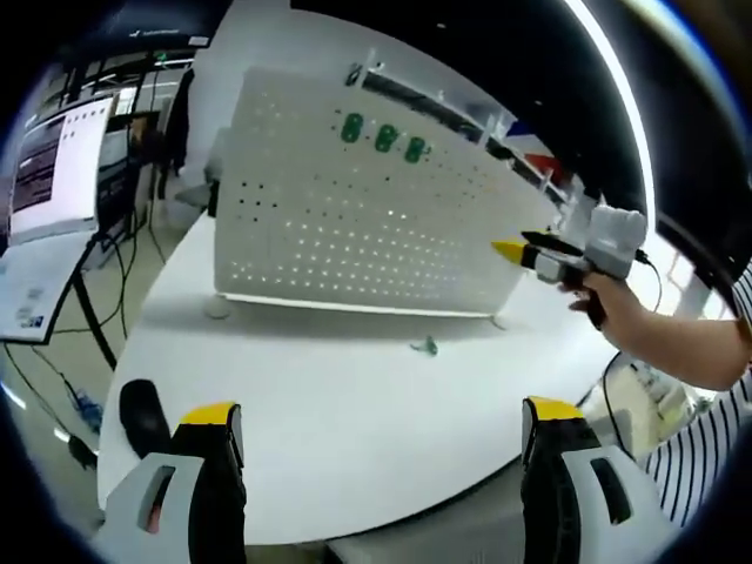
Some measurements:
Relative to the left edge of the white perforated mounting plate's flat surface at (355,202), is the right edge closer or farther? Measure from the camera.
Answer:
Farther.
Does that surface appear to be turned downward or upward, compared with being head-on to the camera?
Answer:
Down.
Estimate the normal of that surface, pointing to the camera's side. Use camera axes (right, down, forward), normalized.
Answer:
x=0.30, y=0.56, z=-0.77
